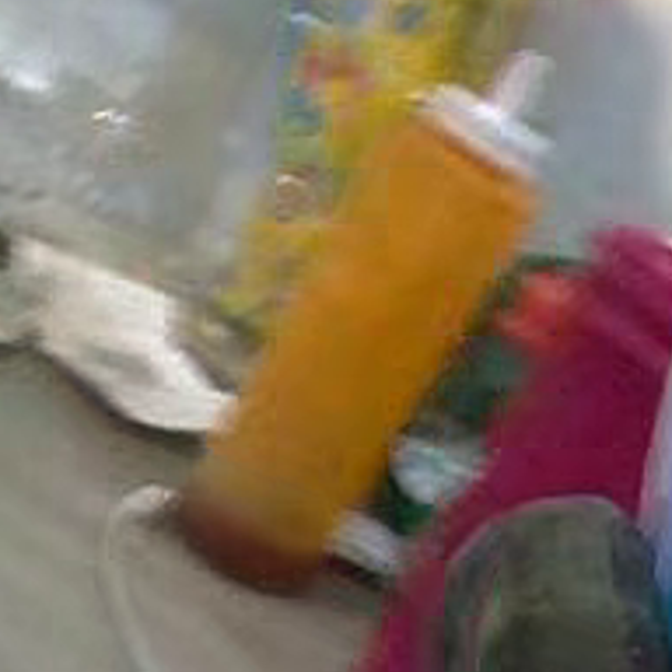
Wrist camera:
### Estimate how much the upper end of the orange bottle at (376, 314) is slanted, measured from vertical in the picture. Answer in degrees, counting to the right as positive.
30

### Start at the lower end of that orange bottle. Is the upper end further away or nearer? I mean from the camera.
Nearer

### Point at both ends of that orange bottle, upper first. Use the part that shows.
(530, 51) and (226, 572)

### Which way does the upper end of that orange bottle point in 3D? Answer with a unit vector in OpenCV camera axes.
(0.50, -0.85, -0.17)

